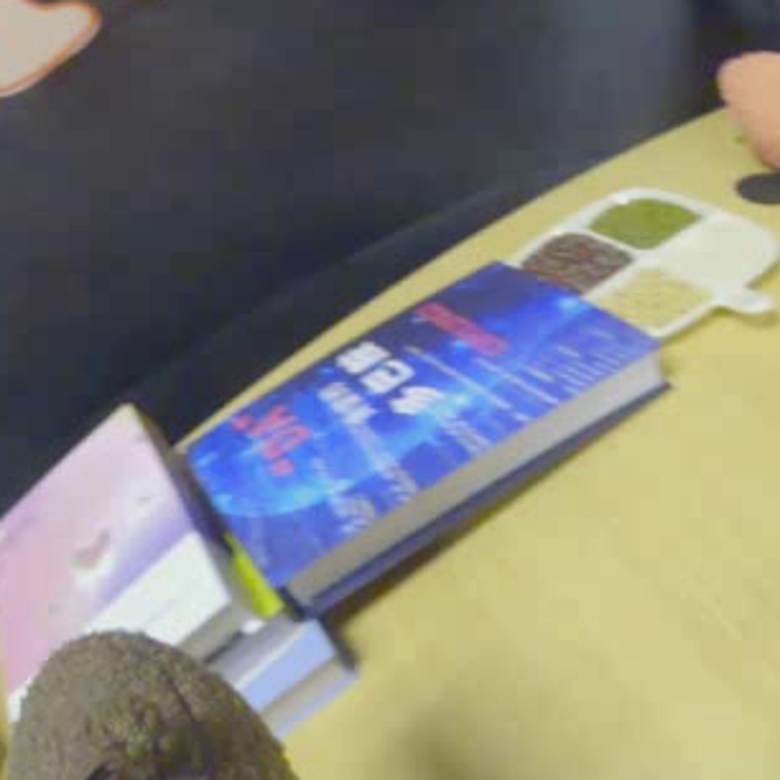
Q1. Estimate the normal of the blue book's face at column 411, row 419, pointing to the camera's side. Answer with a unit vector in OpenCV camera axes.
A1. (-0.35, -0.72, -0.60)

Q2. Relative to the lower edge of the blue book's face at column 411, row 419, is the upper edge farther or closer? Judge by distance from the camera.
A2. Farther.

